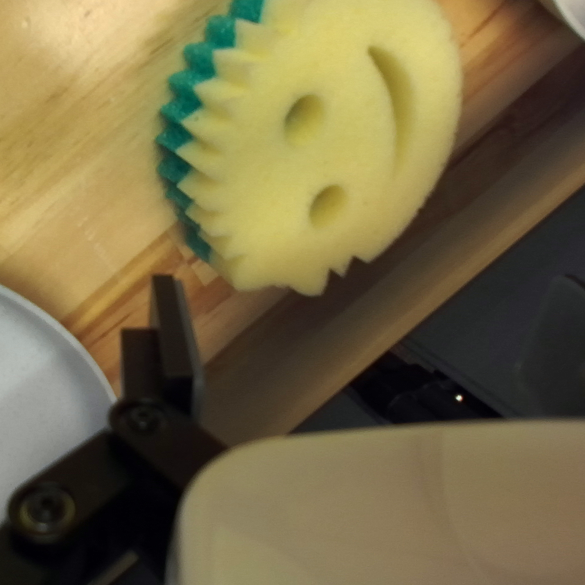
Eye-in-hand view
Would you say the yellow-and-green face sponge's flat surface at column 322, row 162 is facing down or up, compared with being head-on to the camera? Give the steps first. Normal (right, down, forward): x=0.58, y=0.45, z=-0.68
Result: Down.
